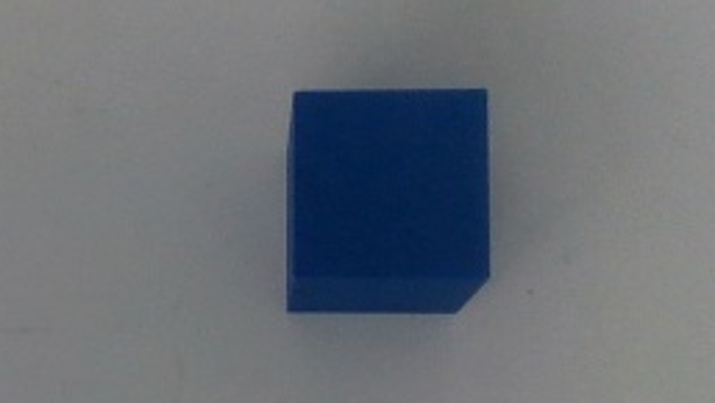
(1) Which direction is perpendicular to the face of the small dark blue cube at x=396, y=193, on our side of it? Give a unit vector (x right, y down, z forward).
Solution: [0.07, -0.29, -0.95]
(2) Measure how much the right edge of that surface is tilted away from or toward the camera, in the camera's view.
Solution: away by 6°
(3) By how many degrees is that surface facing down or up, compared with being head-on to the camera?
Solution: up by 17°
